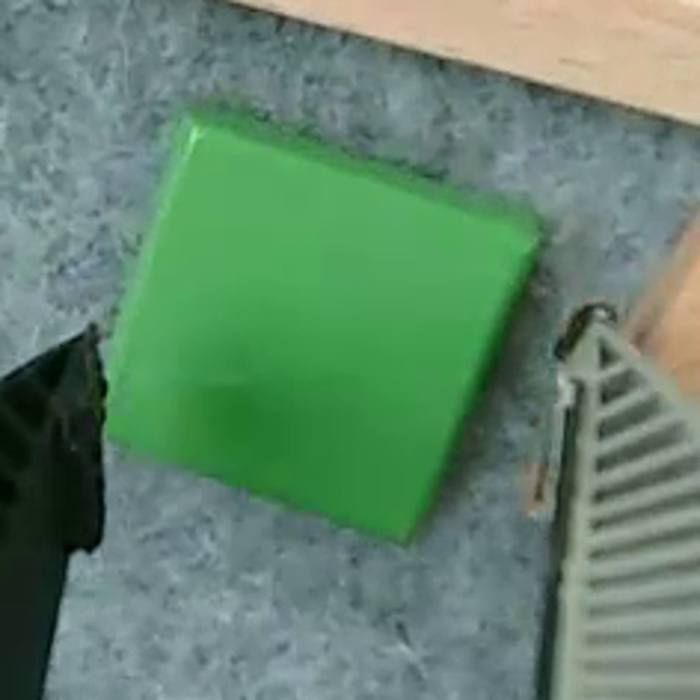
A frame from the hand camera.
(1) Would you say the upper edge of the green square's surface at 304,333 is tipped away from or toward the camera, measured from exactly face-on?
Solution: toward
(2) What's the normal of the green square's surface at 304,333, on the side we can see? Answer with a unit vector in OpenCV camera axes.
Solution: [-0.01, 0.39, -0.92]
